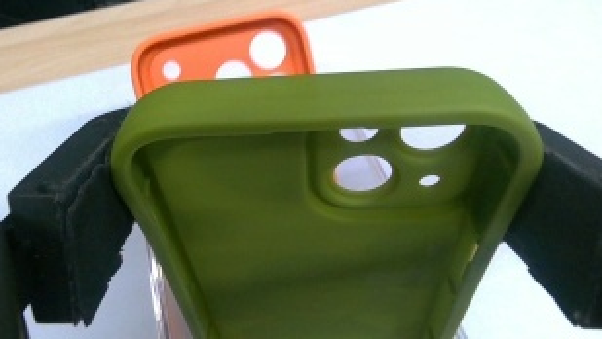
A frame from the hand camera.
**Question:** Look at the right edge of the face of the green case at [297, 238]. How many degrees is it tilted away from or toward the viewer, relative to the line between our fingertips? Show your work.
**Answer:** Normal (right, down, forward): (0.07, 0.67, -0.74)
Line between the fingertips: (1.00, 0.00, 0.07)
Result: 1° away

